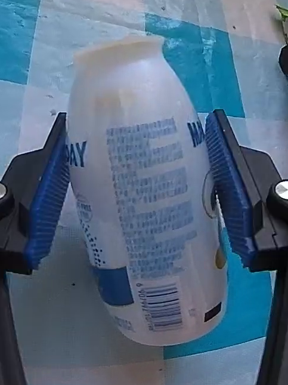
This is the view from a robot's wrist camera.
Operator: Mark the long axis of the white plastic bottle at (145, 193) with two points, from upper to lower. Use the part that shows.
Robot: (115, 39) and (177, 343)
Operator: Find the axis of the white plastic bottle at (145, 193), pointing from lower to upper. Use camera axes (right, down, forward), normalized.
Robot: [-0.19, -0.98, -0.04]
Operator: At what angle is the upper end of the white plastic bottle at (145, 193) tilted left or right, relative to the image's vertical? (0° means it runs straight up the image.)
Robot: left by 12 deg
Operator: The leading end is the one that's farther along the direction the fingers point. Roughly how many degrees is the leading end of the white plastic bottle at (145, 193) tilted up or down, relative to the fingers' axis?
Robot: up by 51 deg
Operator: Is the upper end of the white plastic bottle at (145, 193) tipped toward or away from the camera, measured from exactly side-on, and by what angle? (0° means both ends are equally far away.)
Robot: toward by 3 deg
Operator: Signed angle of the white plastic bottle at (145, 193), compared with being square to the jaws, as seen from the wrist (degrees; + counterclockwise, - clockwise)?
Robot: 14
